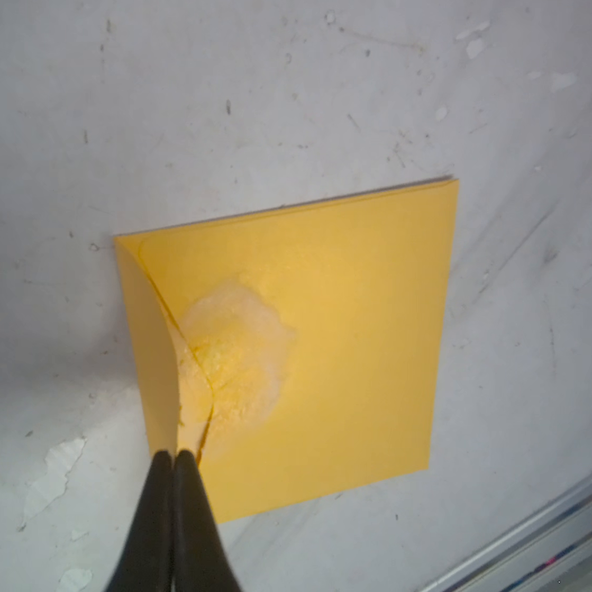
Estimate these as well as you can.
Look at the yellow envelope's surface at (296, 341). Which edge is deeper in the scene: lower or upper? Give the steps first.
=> Normal (right, down, forward): x=0.48, y=0.34, z=-0.81
Result: the lower edge
